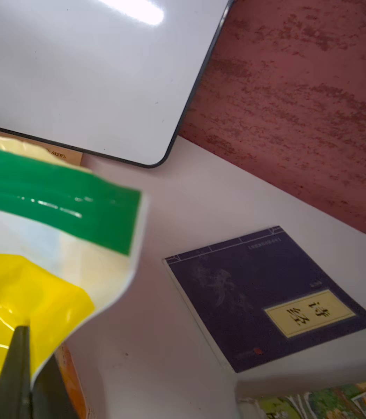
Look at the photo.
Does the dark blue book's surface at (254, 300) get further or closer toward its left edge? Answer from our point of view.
Closer.
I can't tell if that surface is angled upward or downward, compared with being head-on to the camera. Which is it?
Upward.
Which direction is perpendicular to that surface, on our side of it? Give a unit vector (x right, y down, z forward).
x=0.39, y=-0.60, z=-0.70
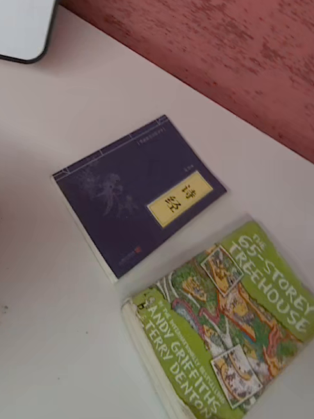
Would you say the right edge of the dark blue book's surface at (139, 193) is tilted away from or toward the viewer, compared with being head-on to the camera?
Away from the viewer.
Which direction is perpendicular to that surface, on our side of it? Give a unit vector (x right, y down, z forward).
x=0.34, y=-0.45, z=-0.83
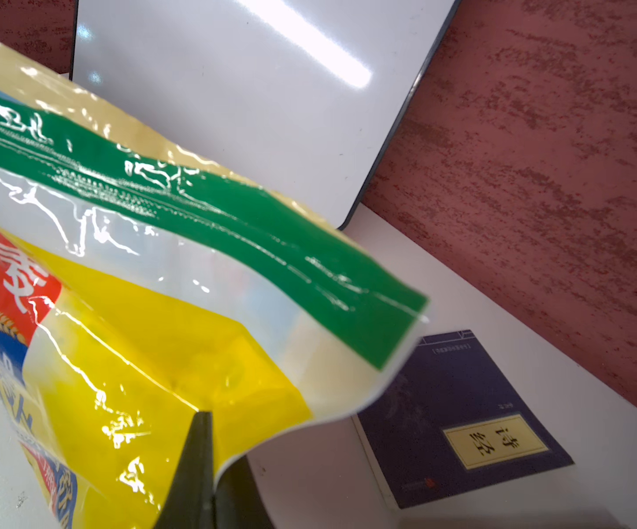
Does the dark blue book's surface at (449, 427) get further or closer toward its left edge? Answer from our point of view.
Closer.
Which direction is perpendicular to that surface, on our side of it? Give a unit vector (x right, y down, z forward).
x=0.34, y=-0.65, z=-0.68
